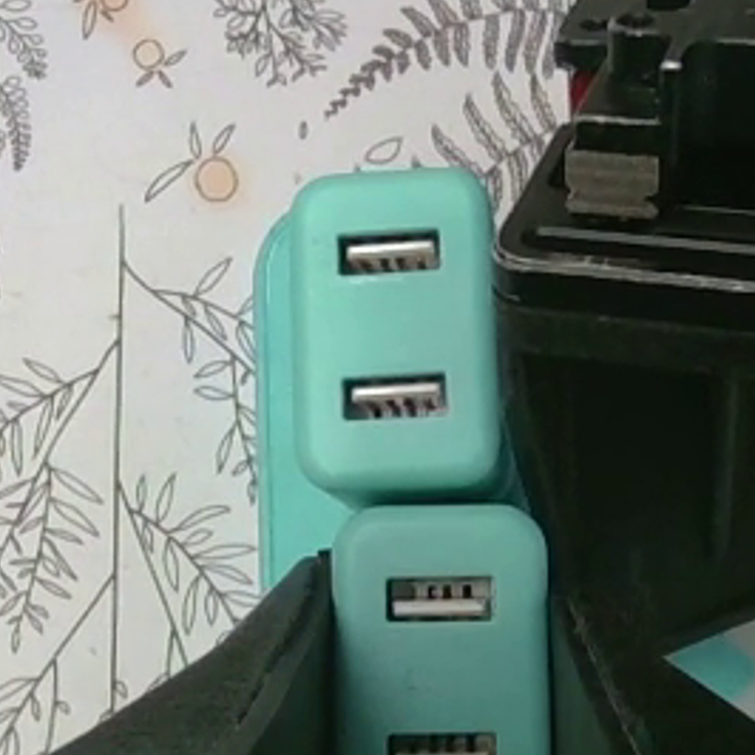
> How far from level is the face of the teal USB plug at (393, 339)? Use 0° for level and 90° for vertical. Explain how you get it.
Normal (right, down, forward): x=-0.18, y=-0.14, z=-0.97
Up: x=0.12, y=-0.18, z=-0.98
Result: 18°.
